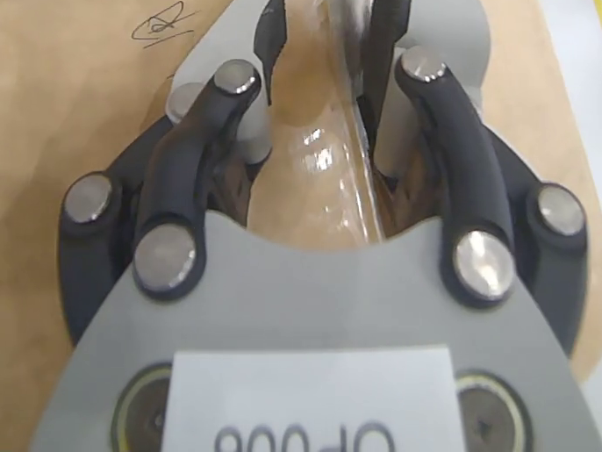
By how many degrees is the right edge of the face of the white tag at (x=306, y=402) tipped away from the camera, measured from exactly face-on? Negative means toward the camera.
-3
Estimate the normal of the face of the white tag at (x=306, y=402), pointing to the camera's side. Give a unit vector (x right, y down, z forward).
[-0.06, -0.41, -0.91]
